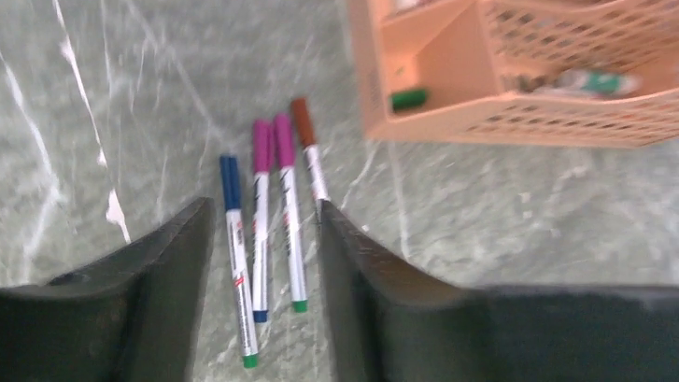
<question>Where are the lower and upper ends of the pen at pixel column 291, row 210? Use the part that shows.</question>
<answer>column 300, row 312 and column 282, row 114</answer>
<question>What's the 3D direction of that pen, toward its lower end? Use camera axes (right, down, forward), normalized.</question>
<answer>[0.12, 0.98, -0.18]</answer>
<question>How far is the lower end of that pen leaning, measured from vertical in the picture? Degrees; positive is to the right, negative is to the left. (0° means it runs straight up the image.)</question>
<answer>5</answer>
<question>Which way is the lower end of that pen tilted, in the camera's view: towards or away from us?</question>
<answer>Towards</answer>
